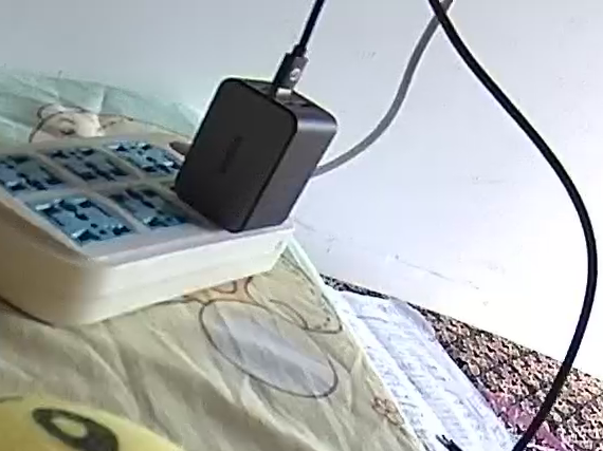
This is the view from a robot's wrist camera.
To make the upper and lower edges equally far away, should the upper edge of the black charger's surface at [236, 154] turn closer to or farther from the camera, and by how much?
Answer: Turn it farther from the camera by 2°.
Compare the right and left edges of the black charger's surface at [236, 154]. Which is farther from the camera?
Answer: The left edge.
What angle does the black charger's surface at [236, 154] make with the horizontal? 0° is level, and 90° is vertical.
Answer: 88°.
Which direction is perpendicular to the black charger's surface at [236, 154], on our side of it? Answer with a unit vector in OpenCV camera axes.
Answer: [-0.45, 0.09, -0.89]
